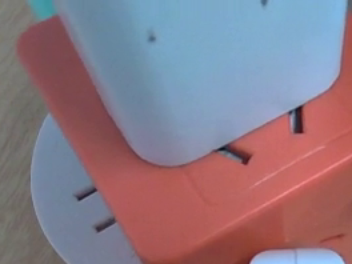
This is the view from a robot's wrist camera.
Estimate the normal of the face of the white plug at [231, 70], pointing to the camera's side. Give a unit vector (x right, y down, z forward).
[0.44, 0.63, -0.64]
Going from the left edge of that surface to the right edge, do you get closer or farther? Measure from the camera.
farther
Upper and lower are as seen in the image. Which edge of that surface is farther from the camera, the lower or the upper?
lower
